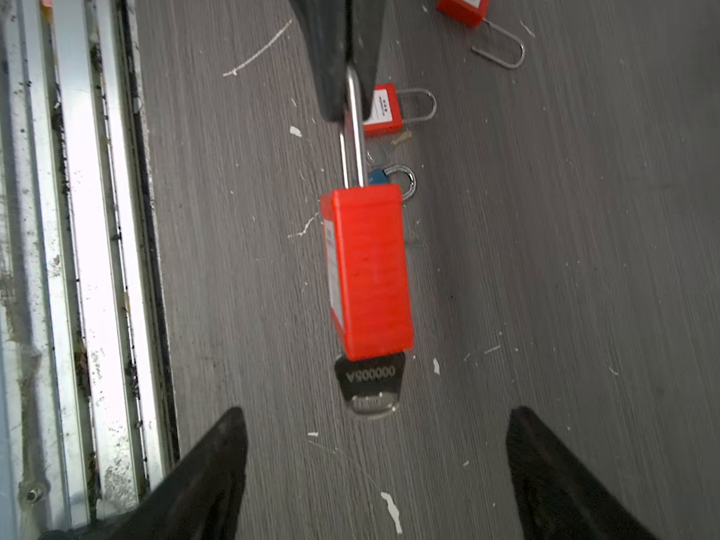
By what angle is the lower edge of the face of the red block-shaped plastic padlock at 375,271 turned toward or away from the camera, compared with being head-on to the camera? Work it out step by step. Normal (right, down, forward): (0.19, 0.17, -0.97)
Result: 10 deg away
